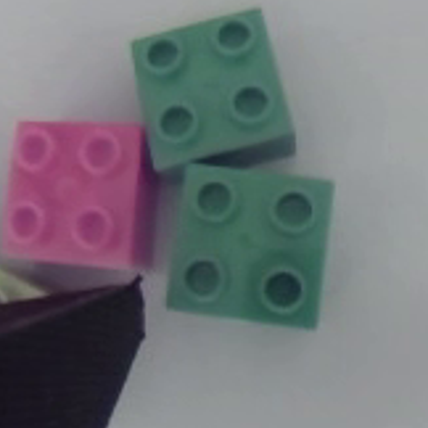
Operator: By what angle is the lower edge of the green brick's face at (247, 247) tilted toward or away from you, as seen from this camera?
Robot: 4° toward.
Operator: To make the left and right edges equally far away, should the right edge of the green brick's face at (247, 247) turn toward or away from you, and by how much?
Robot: Turn it 6° away from me.
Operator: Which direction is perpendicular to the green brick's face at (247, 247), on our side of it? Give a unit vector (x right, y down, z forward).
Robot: [-0.15, -0.12, -0.98]
